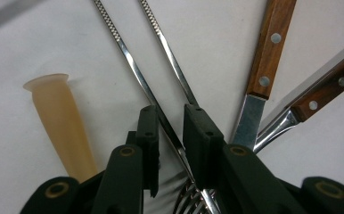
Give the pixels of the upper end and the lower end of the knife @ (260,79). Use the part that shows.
(284,0) and (241,146)

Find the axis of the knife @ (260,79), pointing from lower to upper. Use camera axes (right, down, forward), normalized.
[0.29, -0.95, 0.05]

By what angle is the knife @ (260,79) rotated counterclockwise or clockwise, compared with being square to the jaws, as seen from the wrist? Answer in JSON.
{"direction": "clockwise", "degrees": 18}

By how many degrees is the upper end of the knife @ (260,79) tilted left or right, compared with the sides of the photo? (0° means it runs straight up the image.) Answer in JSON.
{"direction": "right", "degrees": 17}

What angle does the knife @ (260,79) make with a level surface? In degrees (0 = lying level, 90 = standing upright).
2 degrees

